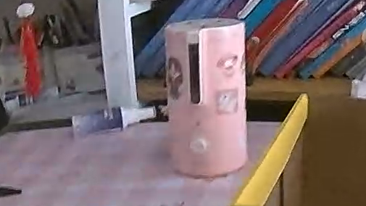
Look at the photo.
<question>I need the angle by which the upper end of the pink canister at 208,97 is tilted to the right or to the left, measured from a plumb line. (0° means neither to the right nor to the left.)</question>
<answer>1° to the right</answer>
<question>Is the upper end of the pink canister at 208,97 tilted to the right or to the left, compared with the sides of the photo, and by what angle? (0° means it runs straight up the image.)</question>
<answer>2° to the left</answer>
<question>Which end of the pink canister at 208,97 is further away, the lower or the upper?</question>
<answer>the lower end</answer>
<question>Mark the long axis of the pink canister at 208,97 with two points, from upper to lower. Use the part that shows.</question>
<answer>206,19 and 211,176</answer>
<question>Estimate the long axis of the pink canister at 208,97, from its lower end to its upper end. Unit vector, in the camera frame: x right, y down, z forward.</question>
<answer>[-0.06, -0.96, -0.26]</answer>
